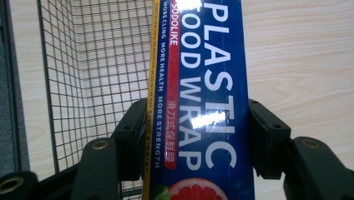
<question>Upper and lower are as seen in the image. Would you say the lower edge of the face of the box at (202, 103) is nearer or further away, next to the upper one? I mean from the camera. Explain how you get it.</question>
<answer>Normal (right, down, forward): x=0.12, y=-0.24, z=-0.96
Result: Nearer.</answer>
